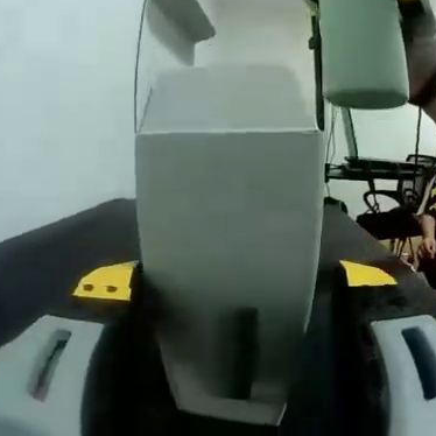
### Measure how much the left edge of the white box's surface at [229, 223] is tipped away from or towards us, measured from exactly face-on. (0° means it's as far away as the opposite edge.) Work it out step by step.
Normal (right, down, forward): [-0.17, 0.26, -0.95]
Result: Away from us by 8°

